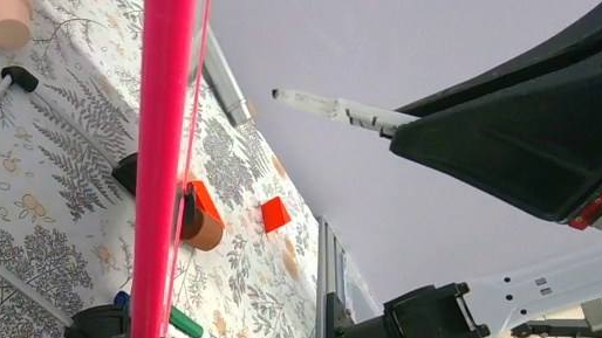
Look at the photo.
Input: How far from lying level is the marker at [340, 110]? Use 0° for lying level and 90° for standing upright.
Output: 39 degrees
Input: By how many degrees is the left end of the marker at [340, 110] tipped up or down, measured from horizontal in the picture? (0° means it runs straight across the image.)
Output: up by 15 degrees
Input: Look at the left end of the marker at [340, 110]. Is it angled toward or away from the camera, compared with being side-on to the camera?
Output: toward
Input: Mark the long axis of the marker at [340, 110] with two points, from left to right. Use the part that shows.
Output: [271, 92] and [413, 129]
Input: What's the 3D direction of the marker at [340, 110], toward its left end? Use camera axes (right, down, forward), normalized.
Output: (-0.94, -0.27, -0.21)
